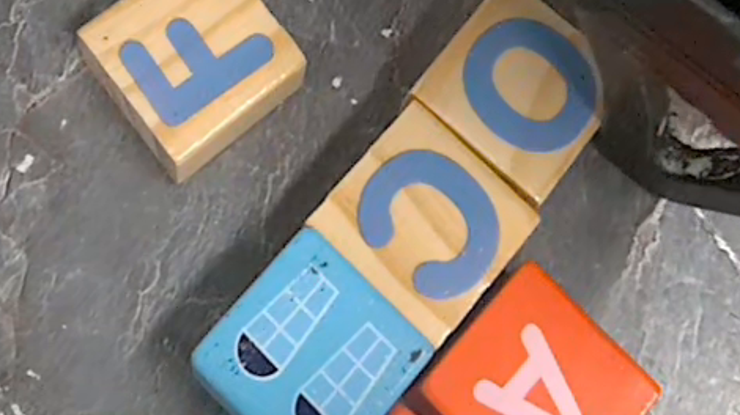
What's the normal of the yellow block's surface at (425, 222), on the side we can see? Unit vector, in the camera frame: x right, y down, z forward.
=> (0.17, -0.26, -0.95)
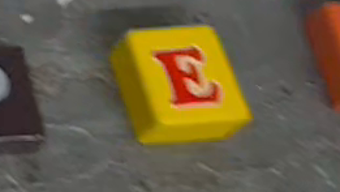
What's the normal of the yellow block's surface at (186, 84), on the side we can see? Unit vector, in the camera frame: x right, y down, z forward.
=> (0.38, -0.35, -0.86)
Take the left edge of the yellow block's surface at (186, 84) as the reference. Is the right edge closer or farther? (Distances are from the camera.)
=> farther
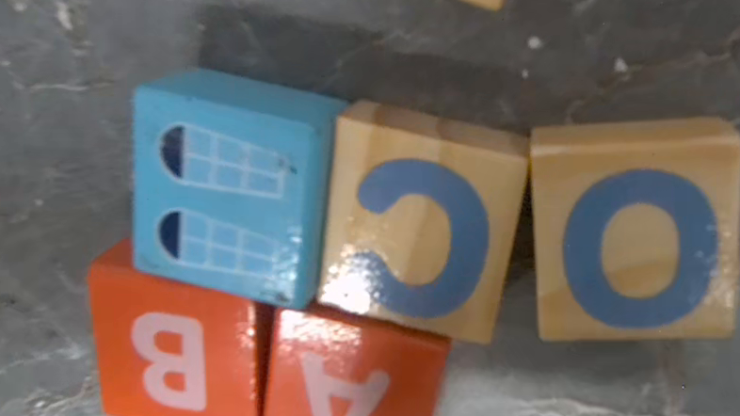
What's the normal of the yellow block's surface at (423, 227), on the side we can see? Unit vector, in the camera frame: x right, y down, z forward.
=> (-0.27, 0.33, -0.91)
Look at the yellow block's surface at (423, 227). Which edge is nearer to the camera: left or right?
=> right
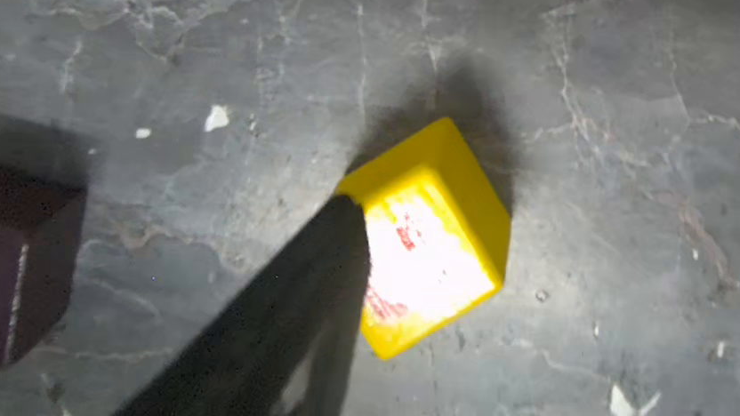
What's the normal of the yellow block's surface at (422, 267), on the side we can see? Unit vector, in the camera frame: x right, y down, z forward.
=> (-0.26, 0.50, -0.82)
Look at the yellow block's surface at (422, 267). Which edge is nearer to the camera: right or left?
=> right
